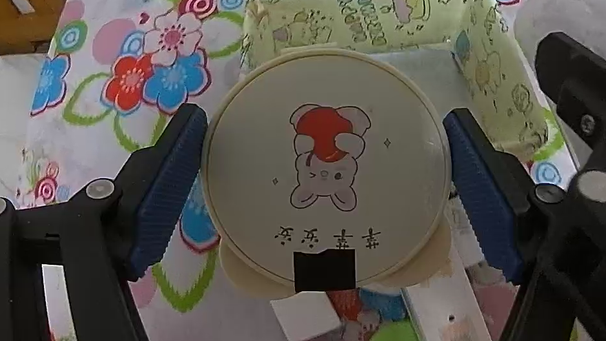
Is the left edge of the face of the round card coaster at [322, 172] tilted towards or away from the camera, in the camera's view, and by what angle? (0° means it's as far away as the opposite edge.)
Away by 3 degrees
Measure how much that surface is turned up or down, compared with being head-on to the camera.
Down by 3 degrees
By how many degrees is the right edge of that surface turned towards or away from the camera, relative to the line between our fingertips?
Towards by 3 degrees
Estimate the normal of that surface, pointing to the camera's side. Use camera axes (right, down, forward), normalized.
x=-0.09, y=0.04, z=-0.99
